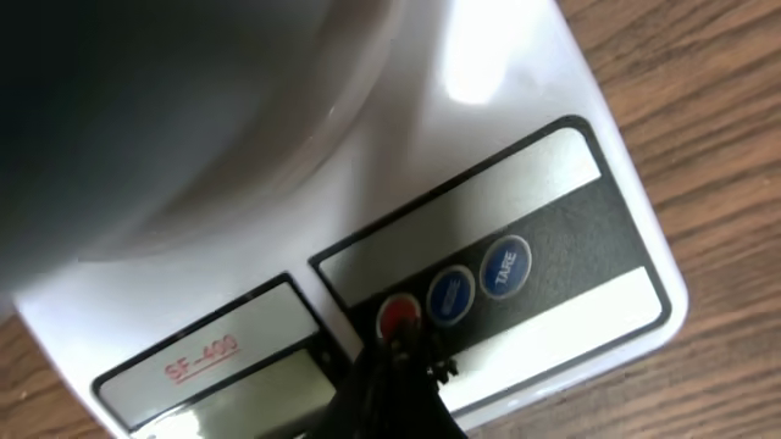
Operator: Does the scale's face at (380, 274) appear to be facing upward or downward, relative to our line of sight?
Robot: Down
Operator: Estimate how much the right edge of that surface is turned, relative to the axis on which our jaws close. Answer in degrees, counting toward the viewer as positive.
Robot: 3
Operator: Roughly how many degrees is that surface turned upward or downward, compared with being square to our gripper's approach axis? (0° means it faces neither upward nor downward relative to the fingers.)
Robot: Up by 11 degrees
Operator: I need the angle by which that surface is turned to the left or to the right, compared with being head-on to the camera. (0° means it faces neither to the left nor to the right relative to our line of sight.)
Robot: Left by 6 degrees
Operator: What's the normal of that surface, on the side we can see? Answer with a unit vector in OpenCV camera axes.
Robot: x=-0.07, y=0.25, z=-0.96
